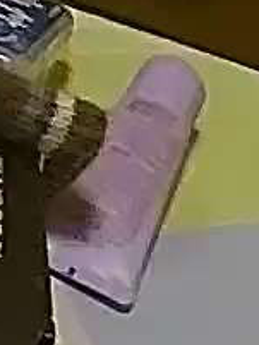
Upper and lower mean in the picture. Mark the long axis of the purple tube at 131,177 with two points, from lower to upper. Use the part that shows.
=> 77,293 and 182,61
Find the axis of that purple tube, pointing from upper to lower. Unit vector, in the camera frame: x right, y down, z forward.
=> [-0.34, 0.71, -0.62]
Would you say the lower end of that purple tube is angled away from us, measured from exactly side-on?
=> no
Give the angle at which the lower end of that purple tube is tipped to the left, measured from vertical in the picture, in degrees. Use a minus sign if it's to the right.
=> 24
